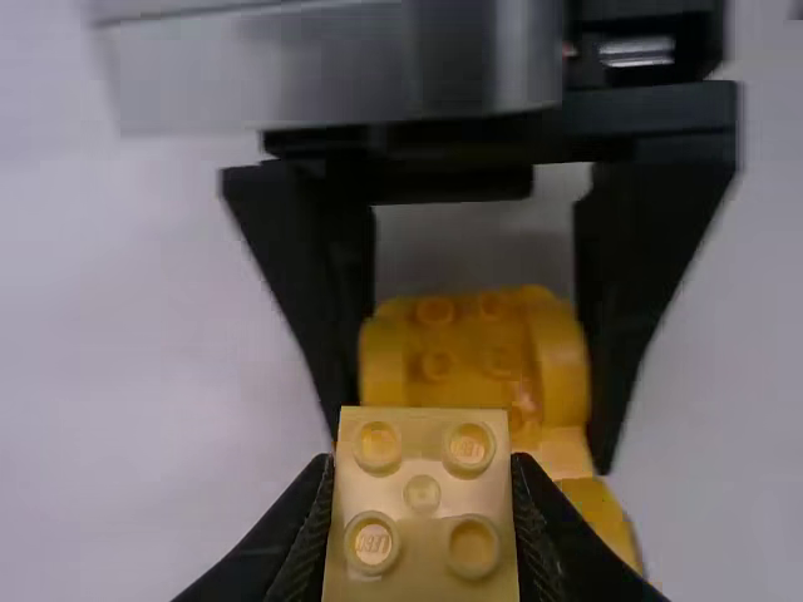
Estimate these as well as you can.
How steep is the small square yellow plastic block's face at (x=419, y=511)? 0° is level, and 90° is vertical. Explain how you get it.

Normal (right, down, forward): x=-0.04, y=-0.51, z=-0.86
Up: x=-0.12, y=-0.50, z=-0.86
Result: 5°.

